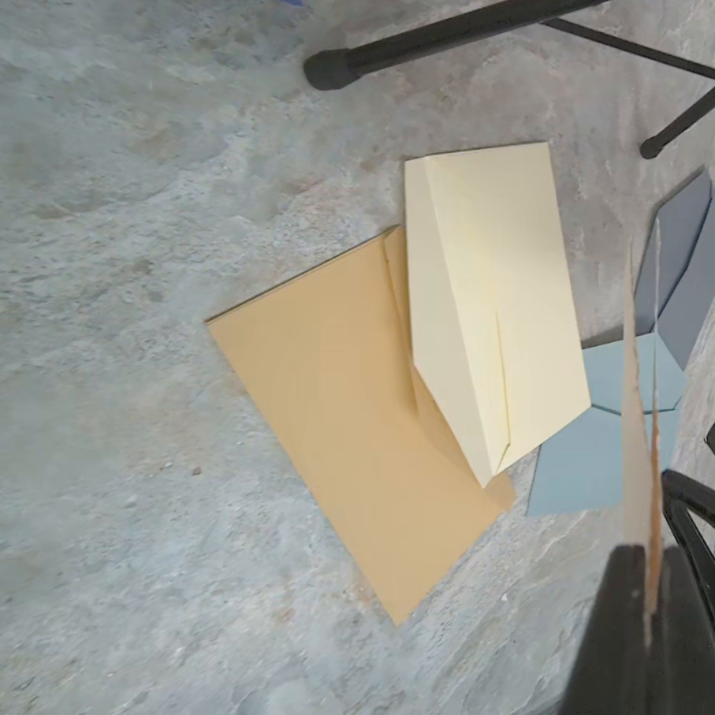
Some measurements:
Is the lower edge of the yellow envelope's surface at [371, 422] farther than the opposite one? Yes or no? yes
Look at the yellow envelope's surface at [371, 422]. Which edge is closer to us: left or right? left
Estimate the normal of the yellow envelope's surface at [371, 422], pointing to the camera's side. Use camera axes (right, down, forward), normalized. (0.45, 0.17, -0.88)
